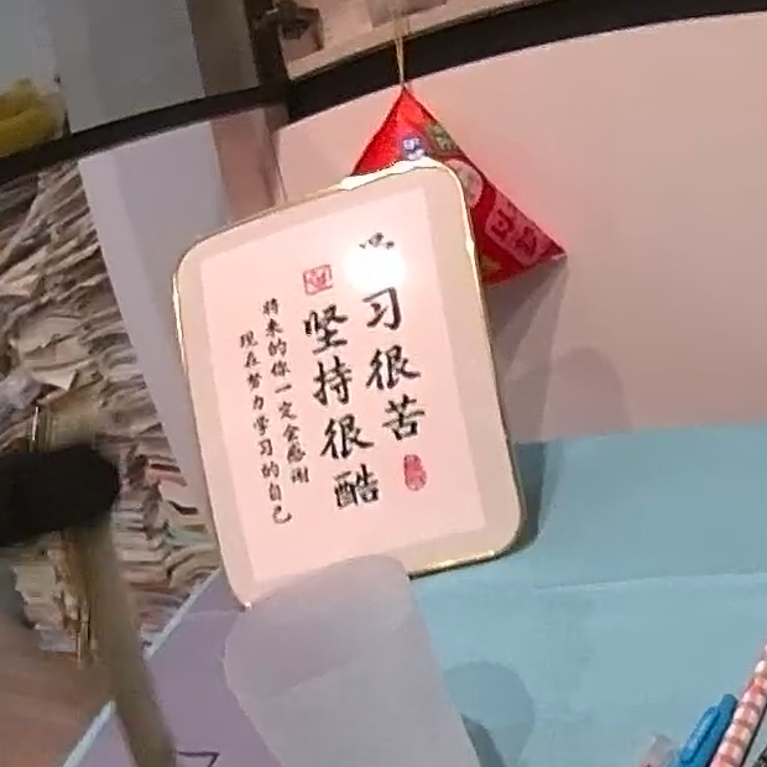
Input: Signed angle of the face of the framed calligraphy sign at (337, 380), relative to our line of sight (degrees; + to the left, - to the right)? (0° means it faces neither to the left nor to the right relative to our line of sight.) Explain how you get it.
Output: Normal (right, down, forward): [-0.27, -0.11, -0.96]
Result: 20
